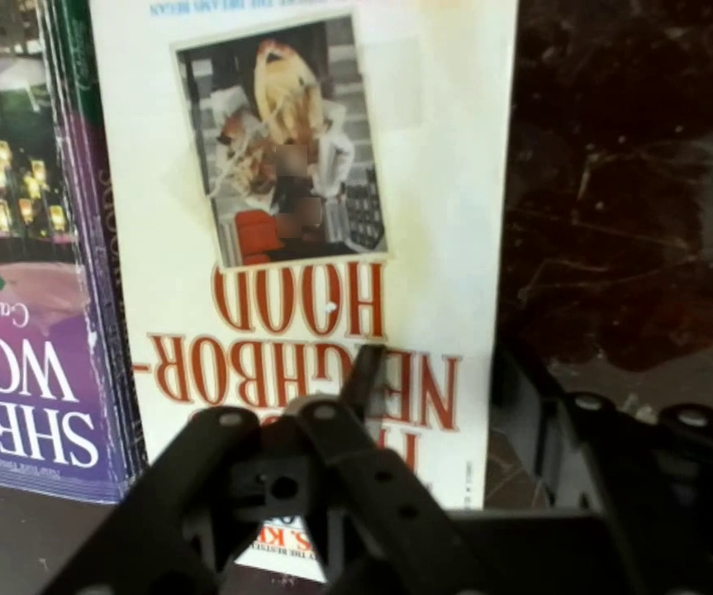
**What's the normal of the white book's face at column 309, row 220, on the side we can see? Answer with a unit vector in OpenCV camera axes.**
(-0.22, 0.30, -0.93)

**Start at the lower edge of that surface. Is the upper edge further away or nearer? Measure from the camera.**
nearer

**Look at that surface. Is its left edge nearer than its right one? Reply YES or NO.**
NO

